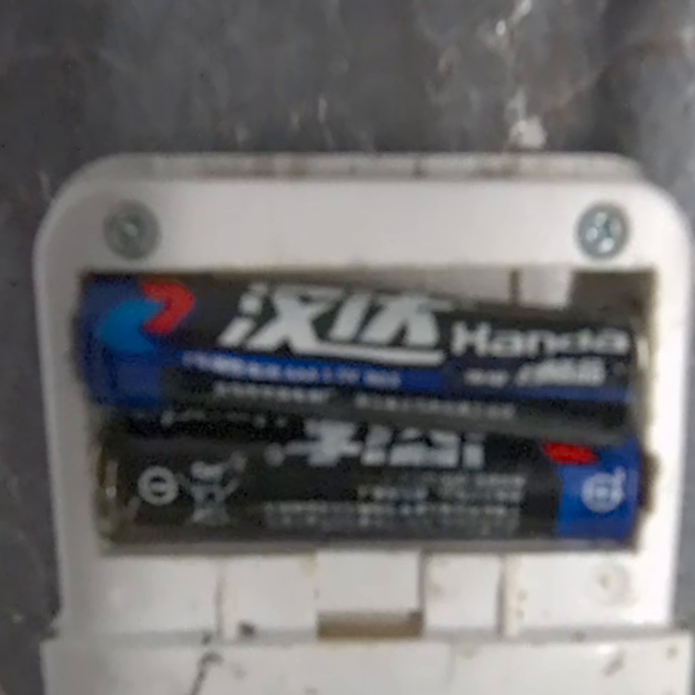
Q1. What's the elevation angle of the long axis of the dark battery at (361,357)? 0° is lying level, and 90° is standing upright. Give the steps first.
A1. Ends: right (642,390); left (77,324)
Axis, left to right (right, down, forward): (0.99, 0.11, 0.01)
Up: (-0.14, 0.09, -0.99)
Result: 8 degrees

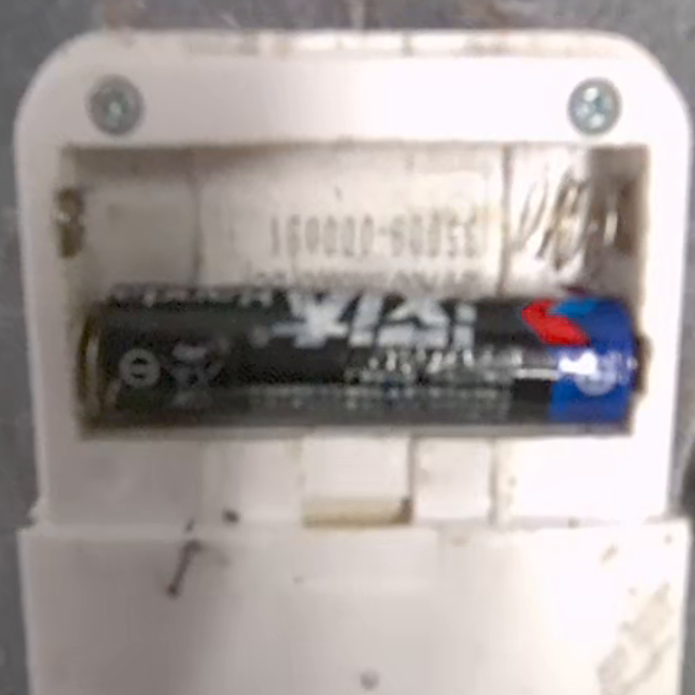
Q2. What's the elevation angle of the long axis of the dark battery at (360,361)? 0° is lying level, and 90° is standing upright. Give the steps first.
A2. Ends: right (643,363); left (78,359)
Axis, left to right (right, down, forward): (1.00, 0.01, -0.01)
Up: (-0.33, 0.11, -0.94)
Result: 19 degrees

